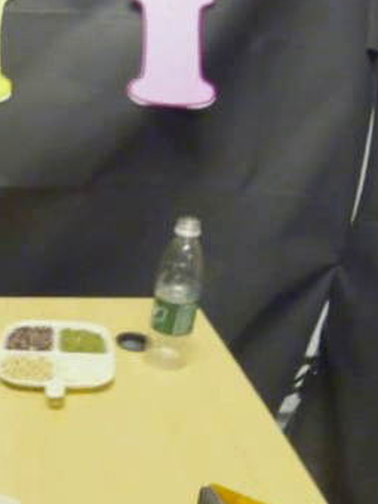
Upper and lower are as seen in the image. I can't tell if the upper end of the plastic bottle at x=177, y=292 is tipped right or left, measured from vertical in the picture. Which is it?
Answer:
Right
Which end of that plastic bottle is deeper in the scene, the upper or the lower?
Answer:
Lower
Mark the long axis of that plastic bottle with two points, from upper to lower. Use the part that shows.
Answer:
x=189, y=216 and x=163, y=367
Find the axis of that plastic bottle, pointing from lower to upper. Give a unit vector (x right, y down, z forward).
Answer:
[0.14, -0.96, -0.22]
